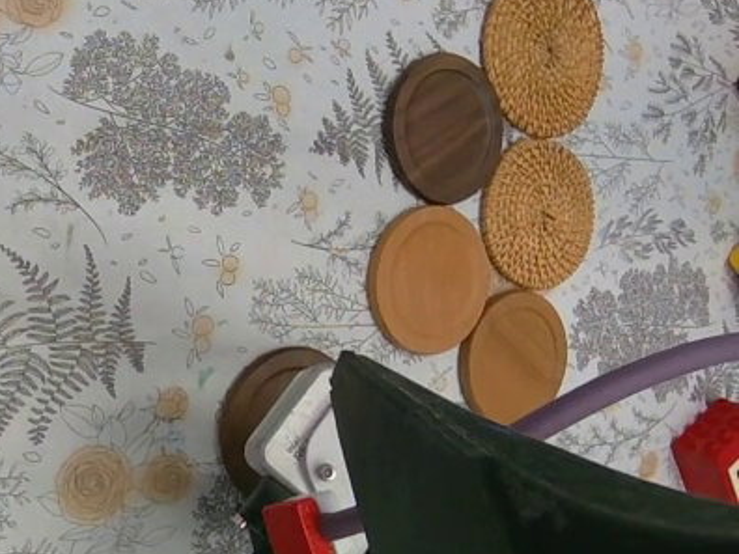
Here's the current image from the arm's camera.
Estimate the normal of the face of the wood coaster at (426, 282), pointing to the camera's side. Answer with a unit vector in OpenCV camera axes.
x=0.65, y=0.05, z=-0.76
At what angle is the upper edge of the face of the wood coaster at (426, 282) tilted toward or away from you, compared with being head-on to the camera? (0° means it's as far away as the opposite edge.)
5° toward
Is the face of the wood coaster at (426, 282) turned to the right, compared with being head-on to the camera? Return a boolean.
true
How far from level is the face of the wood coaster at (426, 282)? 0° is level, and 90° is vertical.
0°
